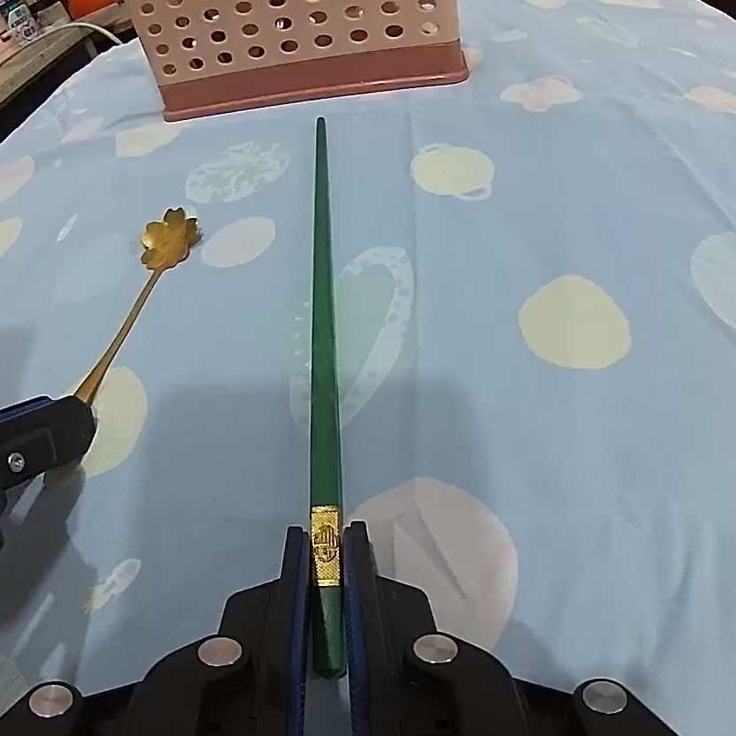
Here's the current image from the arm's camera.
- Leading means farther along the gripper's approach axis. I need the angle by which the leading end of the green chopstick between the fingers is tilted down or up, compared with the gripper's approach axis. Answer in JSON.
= {"direction": "up", "degrees": 40}
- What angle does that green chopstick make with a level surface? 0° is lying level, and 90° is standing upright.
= 1 degree
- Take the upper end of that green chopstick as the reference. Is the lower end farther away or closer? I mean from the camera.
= closer
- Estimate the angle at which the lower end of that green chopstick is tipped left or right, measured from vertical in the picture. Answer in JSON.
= {"direction": "right", "degrees": 1}
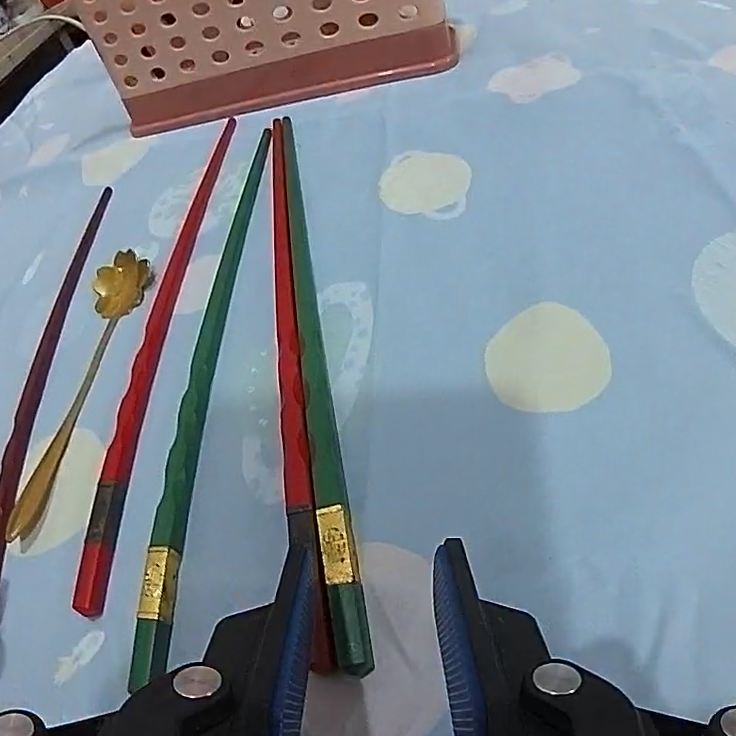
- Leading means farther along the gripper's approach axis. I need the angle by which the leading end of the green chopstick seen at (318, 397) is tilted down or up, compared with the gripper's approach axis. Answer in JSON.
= {"direction": "up", "degrees": 38}
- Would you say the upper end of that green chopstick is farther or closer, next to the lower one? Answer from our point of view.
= farther
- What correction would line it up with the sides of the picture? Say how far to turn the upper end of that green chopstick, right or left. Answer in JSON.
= {"turn": "right", "degrees": 7}
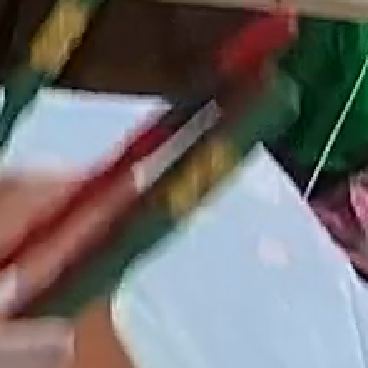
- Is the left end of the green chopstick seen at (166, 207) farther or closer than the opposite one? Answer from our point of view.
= farther
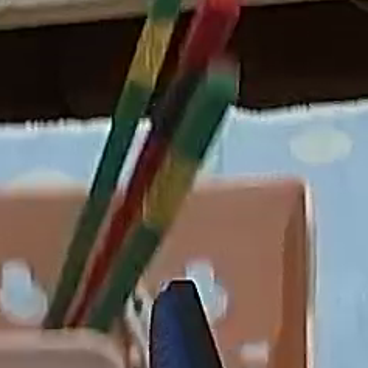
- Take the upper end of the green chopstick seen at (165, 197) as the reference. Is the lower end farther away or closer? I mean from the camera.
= farther away
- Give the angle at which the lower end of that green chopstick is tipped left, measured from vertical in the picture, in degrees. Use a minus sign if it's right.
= 26
